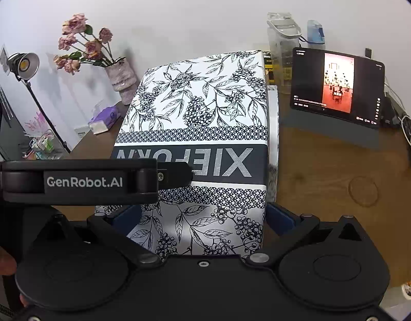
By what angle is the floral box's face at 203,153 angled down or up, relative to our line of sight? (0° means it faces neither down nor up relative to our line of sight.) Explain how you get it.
Normal (right, down, forward): [-0.32, -0.37, -0.87]
Result: up by 25°
